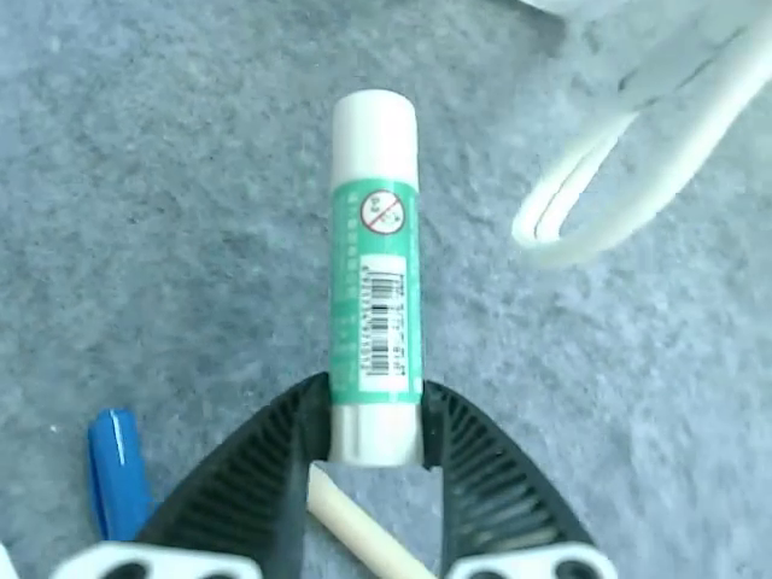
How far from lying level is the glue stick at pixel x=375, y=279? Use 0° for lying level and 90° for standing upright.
5°
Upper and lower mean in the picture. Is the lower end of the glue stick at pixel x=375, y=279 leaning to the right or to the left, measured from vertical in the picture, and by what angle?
right by 2°
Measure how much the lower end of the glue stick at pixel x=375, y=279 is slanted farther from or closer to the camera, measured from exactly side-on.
closer by 10°
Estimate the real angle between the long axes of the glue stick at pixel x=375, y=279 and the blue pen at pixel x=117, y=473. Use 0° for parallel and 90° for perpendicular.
13°
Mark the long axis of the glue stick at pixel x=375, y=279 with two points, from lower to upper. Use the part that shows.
x=381, y=465 and x=369, y=91
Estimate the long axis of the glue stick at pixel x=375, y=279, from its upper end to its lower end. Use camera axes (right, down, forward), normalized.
[0.03, 0.99, -0.14]
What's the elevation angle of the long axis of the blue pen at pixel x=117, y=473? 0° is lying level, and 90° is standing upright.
0°
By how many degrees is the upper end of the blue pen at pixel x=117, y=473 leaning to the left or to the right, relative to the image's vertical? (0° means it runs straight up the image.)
left by 9°
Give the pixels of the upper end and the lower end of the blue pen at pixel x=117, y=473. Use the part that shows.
x=107, y=409 and x=128, y=540
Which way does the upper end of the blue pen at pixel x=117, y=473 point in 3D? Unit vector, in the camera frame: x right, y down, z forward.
[-0.25, -0.95, 0.20]
